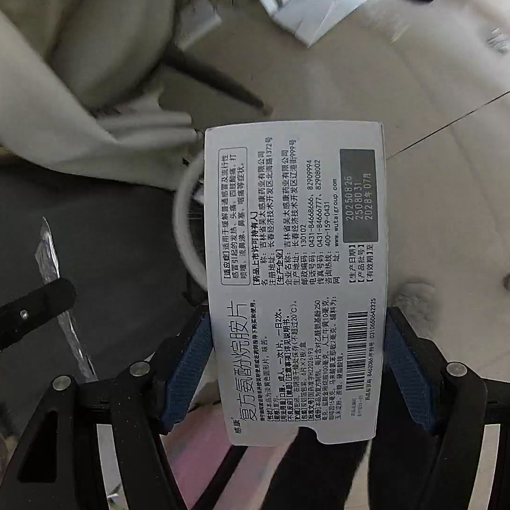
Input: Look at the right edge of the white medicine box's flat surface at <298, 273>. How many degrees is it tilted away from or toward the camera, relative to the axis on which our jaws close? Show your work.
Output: Normal (right, down, forward): (-0.16, 0.07, -0.98)
Line between the fingertips: (0.99, 0.01, -0.14)
Result: Toward the camera by 1°
